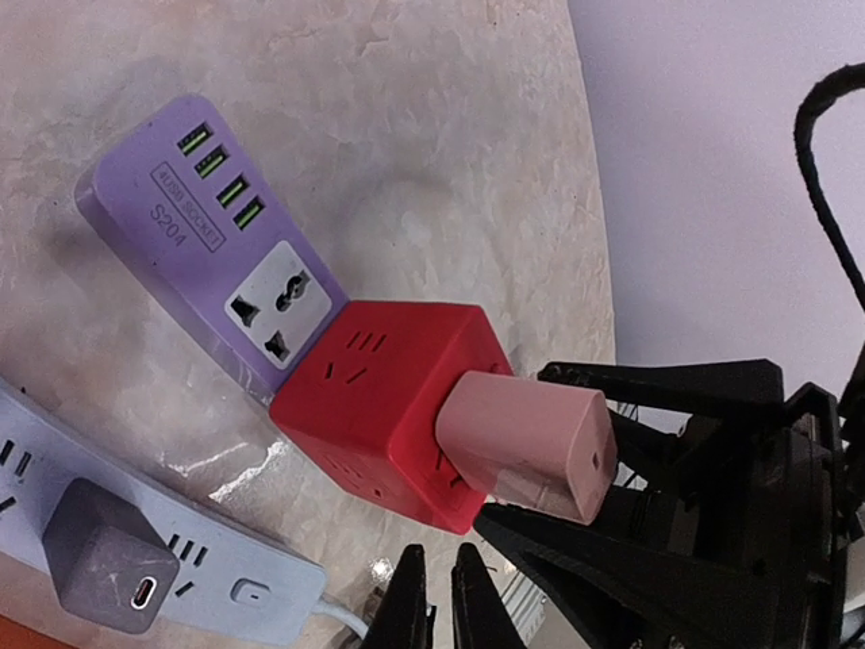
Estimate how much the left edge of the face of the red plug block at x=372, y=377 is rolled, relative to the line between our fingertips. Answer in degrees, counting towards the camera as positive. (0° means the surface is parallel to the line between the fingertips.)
-24
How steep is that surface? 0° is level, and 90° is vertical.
90°
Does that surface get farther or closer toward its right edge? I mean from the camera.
Closer
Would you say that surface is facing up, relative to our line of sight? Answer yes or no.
Yes
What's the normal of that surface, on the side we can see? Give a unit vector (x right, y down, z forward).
x=-0.42, y=-0.68, z=-0.60
